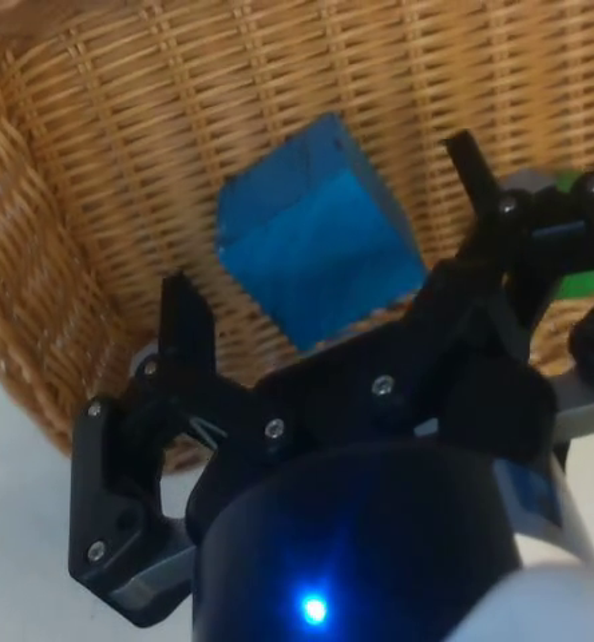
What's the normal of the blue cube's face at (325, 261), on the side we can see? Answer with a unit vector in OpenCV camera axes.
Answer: (-0.02, 0.56, -0.83)
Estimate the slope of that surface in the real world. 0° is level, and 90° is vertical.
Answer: 3°
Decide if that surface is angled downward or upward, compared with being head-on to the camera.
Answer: Down
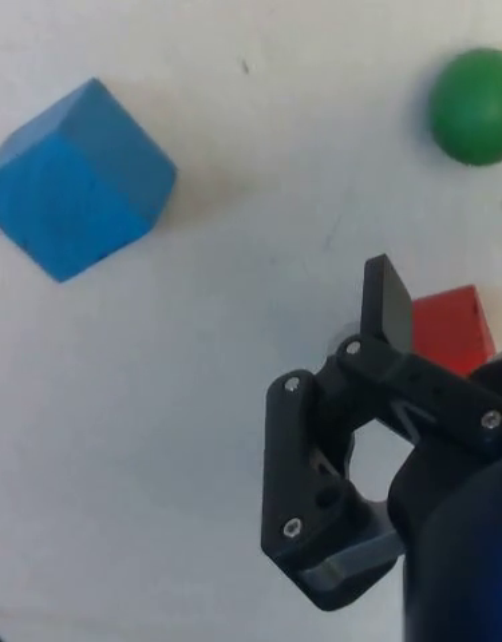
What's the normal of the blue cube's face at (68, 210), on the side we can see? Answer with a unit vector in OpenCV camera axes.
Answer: (-0.13, 0.60, -0.79)
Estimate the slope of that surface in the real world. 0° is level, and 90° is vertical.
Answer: 1°
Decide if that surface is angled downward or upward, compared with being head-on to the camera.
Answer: Down
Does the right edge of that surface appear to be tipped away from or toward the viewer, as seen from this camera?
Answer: Toward
